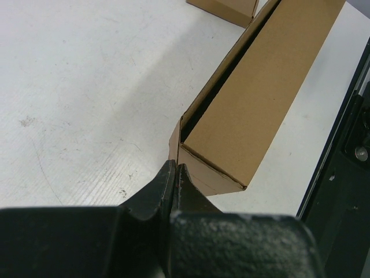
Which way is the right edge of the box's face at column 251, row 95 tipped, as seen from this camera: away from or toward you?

away

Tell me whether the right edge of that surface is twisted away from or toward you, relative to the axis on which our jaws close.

away

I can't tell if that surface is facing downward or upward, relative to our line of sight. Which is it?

up

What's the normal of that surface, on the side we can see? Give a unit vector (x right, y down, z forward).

[0.20, -0.26, -0.95]

